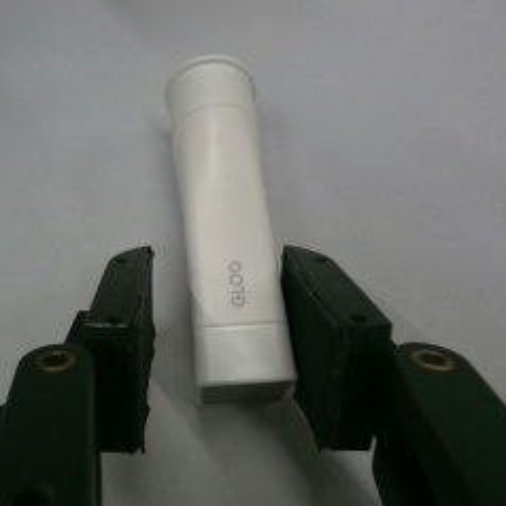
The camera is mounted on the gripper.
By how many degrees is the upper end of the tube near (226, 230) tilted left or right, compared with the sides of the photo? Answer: 6° left.
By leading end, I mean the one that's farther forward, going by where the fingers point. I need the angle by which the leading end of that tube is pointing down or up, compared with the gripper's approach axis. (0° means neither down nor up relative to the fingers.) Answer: 43° up.
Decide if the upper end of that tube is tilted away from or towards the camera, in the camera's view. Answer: Away from the camera.
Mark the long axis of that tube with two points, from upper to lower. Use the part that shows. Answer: (207, 55) and (245, 400)
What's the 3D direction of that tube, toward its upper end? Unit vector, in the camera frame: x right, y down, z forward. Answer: x=-0.12, y=-0.87, z=0.48
